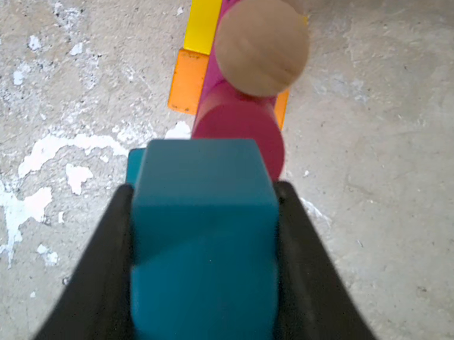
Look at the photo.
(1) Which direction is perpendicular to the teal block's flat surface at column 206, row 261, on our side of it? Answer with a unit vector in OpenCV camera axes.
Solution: x=0.08, y=0.34, z=-0.94
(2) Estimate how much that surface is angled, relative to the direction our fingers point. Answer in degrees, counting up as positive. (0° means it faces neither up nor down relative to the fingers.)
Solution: 30
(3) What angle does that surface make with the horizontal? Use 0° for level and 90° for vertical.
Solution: 6°
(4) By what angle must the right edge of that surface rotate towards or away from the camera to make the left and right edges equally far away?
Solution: turn it towards the camera by 2°
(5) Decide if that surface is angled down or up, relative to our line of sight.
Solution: down
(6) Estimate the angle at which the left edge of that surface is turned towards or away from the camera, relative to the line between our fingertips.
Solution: 0°
